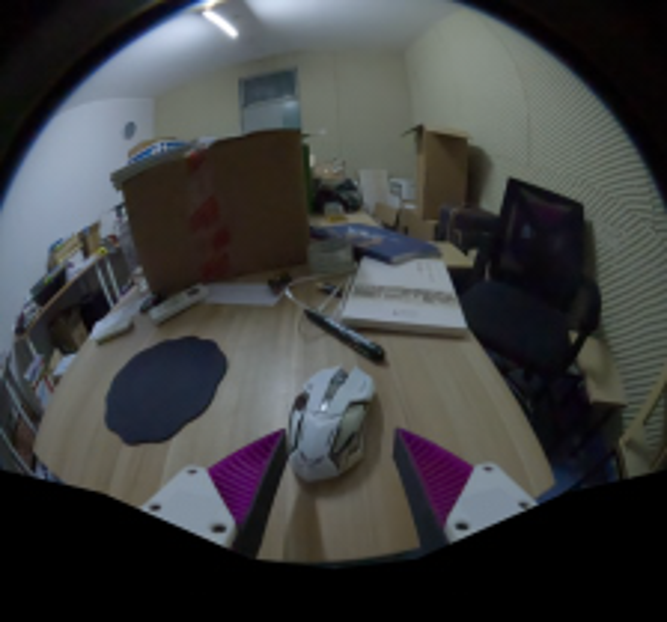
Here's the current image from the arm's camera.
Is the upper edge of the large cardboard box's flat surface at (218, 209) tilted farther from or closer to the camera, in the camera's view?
closer
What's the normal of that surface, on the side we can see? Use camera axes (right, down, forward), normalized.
(0.20, 0.52, -0.83)
